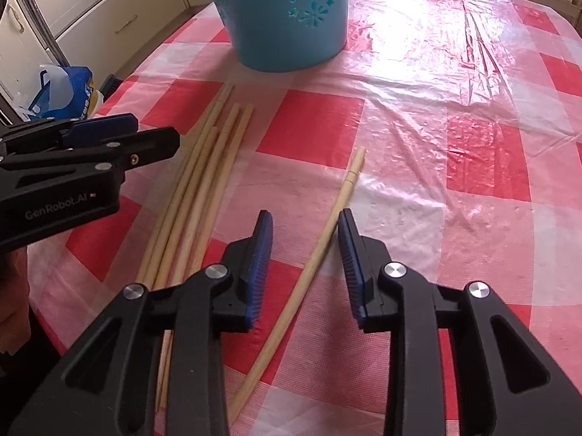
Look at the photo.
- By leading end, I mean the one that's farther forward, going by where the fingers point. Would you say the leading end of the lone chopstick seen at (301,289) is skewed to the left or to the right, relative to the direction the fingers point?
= Right.
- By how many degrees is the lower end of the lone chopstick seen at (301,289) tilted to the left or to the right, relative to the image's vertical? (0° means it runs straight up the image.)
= 27° left.
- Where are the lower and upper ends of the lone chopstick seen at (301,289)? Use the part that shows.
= (227,421) and (364,147)
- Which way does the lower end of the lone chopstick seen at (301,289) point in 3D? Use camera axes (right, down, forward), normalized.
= x=-0.44, y=0.84, z=-0.31
